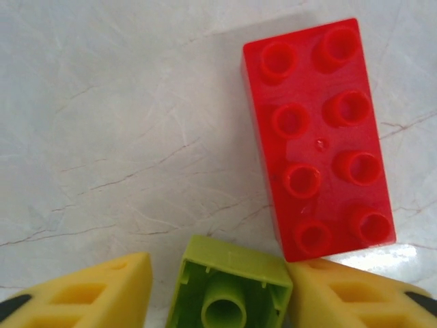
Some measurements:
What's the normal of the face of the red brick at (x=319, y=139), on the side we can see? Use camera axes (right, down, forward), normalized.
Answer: [-0.03, 0.09, -1.00]
